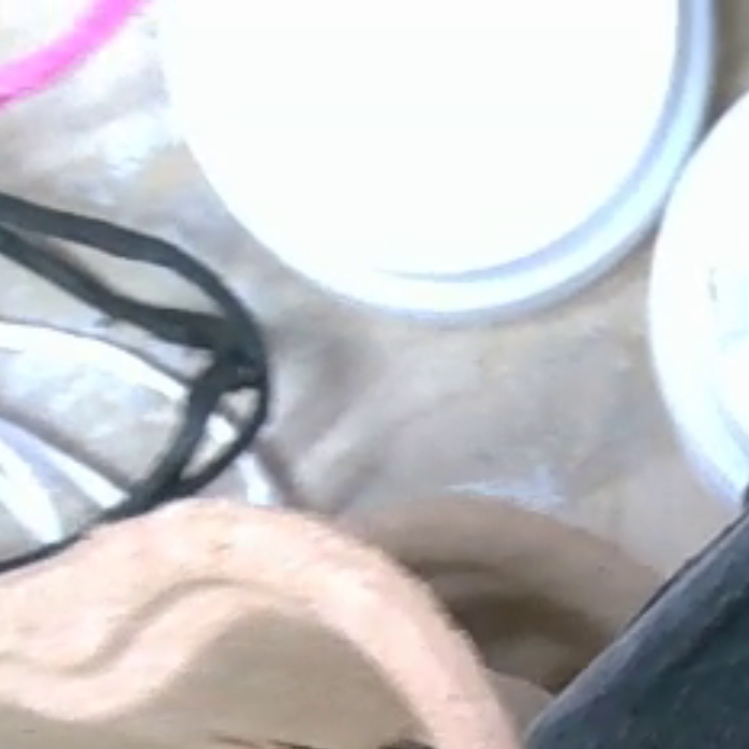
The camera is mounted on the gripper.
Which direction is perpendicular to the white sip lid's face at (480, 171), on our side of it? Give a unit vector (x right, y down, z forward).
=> x=-0.18, y=-0.05, z=-0.98
